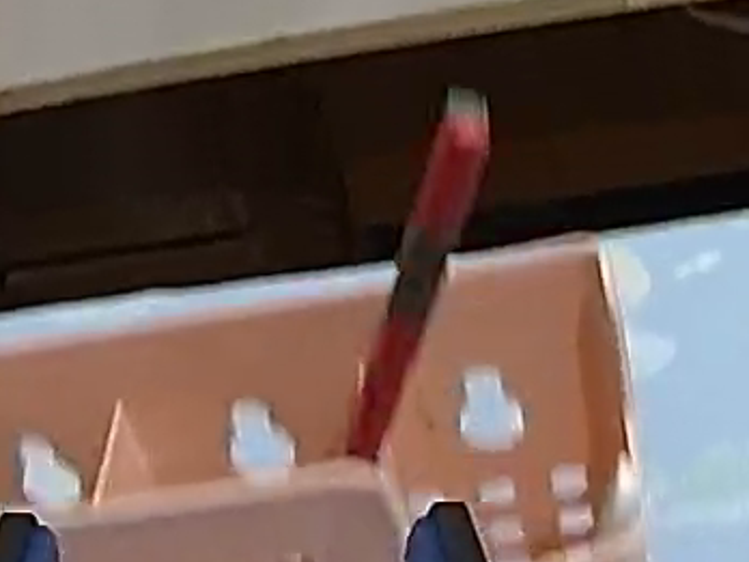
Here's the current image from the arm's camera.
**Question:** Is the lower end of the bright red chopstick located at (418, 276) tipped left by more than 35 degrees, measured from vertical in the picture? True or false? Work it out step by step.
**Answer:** Ends: lower (357, 459); upper (475, 92)
Result: false

